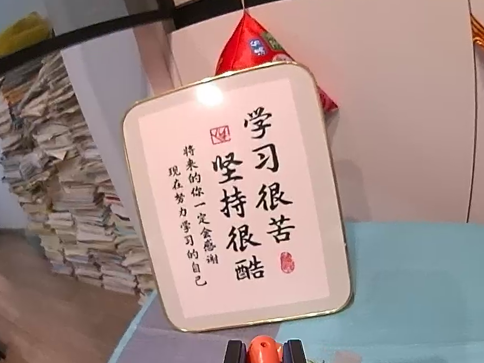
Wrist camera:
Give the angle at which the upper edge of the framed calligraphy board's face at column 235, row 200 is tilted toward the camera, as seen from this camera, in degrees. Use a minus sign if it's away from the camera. 4
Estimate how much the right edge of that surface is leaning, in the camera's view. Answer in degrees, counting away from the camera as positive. -11
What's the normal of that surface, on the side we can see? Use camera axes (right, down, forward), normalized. [-0.17, 0.01, -0.99]
